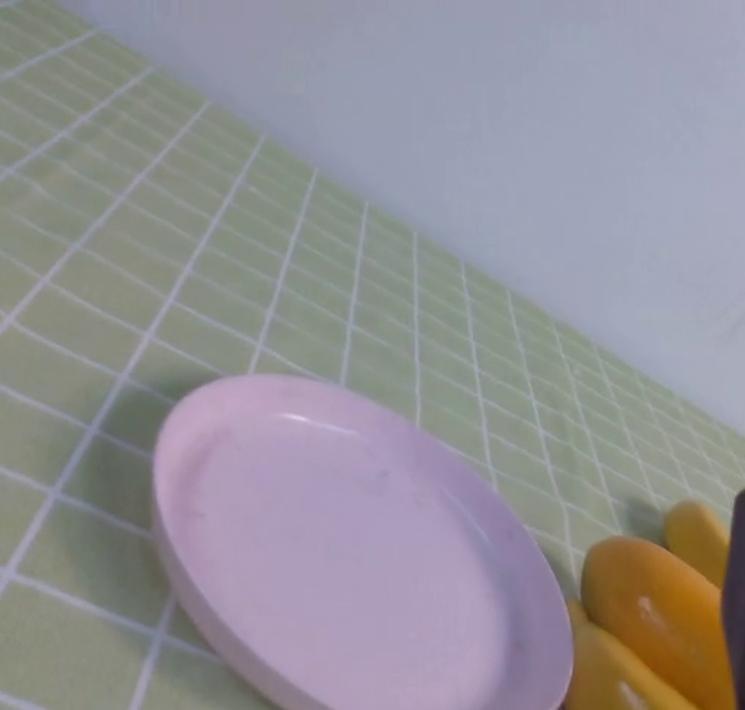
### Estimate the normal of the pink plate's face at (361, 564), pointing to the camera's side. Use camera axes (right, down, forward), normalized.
(0.51, -0.75, -0.42)

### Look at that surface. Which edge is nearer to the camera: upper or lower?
lower

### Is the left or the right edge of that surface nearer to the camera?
left

